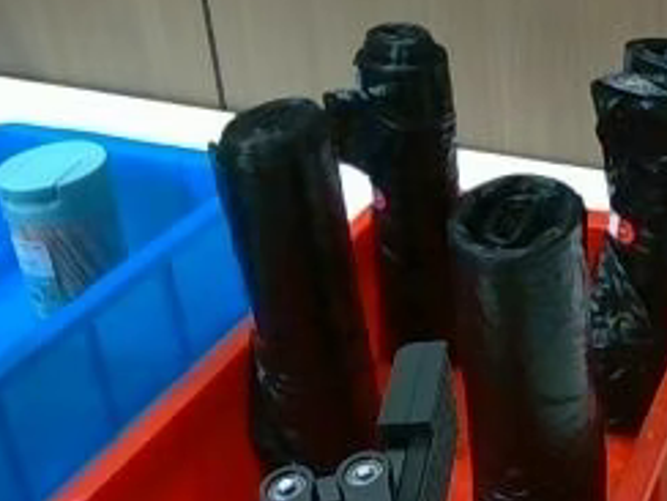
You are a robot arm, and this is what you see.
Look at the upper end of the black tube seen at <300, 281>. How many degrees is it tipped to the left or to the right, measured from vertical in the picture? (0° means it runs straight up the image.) 7° left
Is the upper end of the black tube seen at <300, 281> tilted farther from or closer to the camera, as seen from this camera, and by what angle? 30° closer
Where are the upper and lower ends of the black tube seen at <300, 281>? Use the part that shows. <278, 100> and <324, 472>
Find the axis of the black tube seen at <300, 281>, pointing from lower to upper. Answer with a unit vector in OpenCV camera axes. x=-0.12, y=-0.88, z=-0.46
